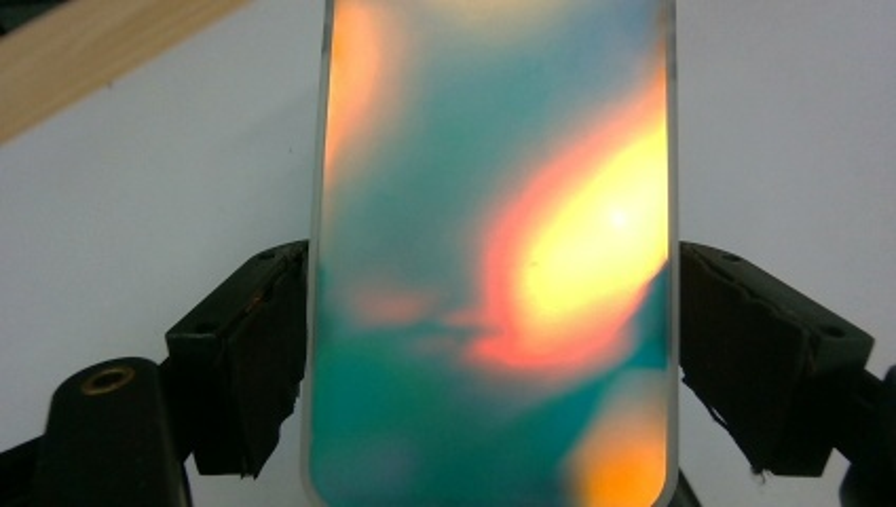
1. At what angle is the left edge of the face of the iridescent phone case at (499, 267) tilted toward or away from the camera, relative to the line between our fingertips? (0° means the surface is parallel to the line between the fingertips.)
0 deg
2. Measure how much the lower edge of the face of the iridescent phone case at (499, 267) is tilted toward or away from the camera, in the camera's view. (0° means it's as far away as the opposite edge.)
Toward the camera by 2 deg
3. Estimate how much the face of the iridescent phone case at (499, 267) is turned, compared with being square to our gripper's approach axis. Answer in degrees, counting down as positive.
-21
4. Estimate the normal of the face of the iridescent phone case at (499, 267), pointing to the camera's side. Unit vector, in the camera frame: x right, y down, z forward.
(0.00, -0.06, -1.00)
